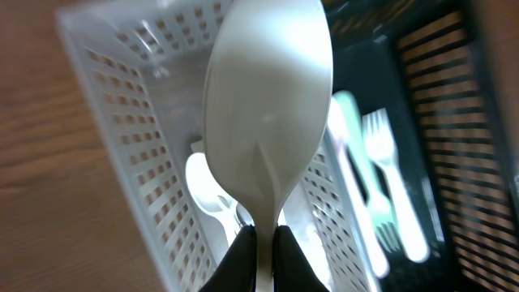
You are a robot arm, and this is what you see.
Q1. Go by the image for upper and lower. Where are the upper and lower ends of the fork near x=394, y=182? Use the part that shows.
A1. x=368, y=113 and x=422, y=262

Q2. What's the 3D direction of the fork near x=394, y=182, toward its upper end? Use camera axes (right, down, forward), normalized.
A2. [-0.39, -0.91, -0.11]

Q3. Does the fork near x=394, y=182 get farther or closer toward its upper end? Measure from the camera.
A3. Closer.

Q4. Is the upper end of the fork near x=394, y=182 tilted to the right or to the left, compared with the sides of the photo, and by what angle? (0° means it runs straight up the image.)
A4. 20 degrees left.

